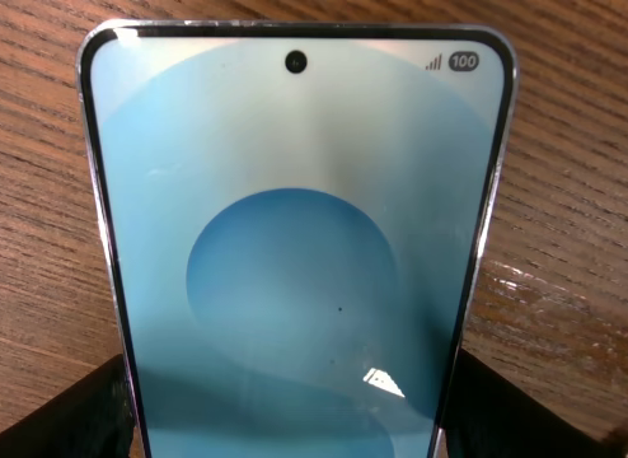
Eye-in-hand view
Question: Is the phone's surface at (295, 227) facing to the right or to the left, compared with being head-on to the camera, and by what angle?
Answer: 3° right.

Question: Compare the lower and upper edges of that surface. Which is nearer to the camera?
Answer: Upper.

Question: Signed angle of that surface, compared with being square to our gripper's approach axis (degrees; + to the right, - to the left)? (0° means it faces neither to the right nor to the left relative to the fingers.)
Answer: 1

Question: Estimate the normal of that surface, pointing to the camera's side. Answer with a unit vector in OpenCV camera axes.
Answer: [0.08, 0.33, -0.94]

